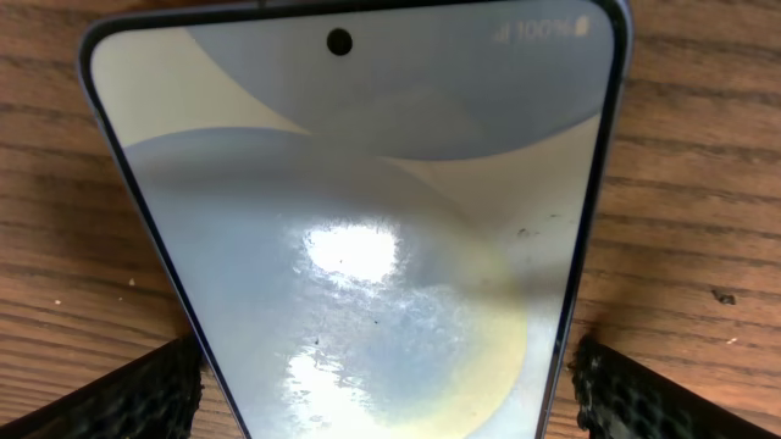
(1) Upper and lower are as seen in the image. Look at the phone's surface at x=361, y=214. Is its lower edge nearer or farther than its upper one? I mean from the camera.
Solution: farther
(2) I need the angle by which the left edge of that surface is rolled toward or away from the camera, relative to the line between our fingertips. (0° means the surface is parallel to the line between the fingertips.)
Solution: 0°
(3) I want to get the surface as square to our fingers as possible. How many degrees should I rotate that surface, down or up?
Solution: turn it 7° up
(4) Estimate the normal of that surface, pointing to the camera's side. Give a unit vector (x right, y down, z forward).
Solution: [-0.01, 0.54, -0.84]
